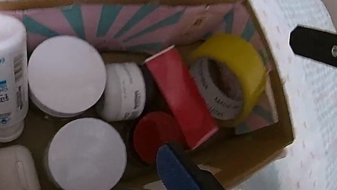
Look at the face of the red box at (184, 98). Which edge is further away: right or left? right
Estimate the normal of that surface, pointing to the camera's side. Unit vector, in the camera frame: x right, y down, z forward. [0.47, -0.22, -0.85]
